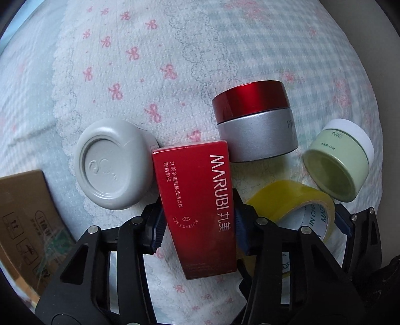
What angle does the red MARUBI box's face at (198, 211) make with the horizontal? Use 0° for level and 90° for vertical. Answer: 2°
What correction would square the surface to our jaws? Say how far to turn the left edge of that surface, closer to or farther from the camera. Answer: Turn it farther from the camera by 3°
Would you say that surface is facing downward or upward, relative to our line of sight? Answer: Downward
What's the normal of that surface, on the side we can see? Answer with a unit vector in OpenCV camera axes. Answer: [0.06, 0.18, -0.98]
